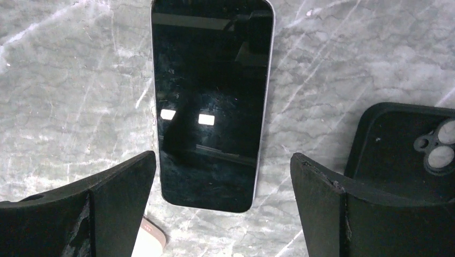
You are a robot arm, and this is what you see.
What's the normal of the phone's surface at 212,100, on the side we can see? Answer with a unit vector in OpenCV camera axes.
x=-0.13, y=0.37, z=-0.92
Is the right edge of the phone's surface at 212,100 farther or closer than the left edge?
Closer.
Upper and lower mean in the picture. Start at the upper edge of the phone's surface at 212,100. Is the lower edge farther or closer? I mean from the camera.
Farther.
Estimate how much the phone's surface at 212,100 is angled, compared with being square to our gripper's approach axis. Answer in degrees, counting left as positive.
7
